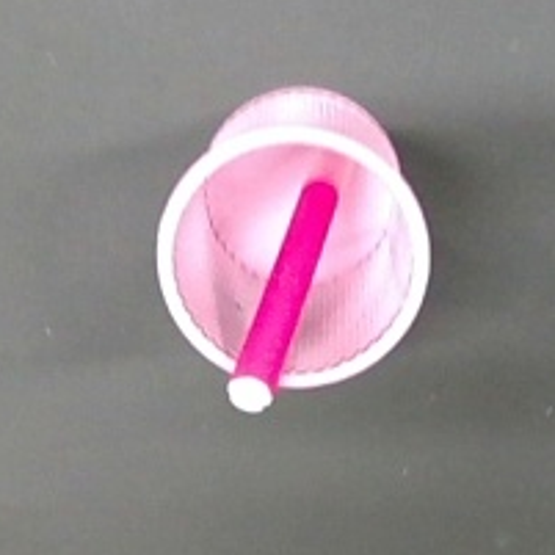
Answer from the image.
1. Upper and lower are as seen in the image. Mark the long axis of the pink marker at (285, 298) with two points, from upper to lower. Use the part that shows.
(327, 184) and (243, 409)
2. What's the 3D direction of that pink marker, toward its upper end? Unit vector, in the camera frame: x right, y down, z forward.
x=0.28, y=-0.72, z=0.63
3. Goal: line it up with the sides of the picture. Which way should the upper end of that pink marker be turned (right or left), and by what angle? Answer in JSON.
{"turn": "left", "degrees": 20}
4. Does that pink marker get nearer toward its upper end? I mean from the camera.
no
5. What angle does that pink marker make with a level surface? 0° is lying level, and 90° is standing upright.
57 deg
